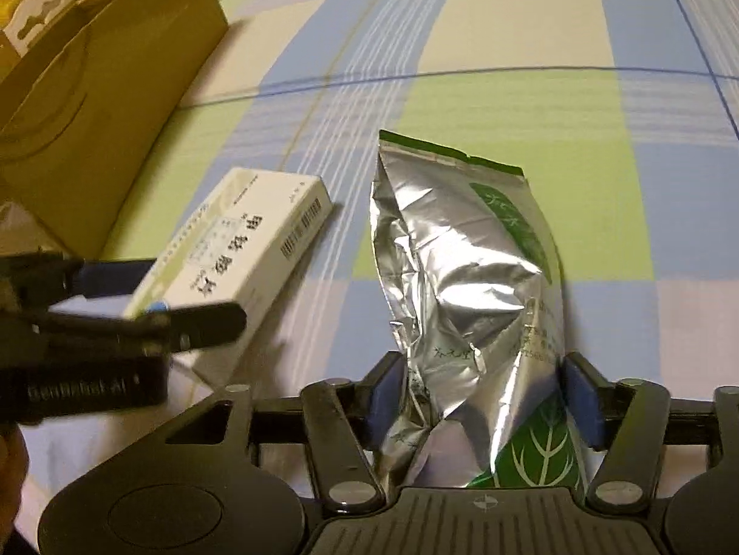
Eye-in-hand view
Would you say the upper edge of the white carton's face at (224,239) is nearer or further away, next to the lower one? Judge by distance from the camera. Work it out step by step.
Normal (right, down, forward): x=-0.24, y=-0.58, z=-0.78
Result: Further away.

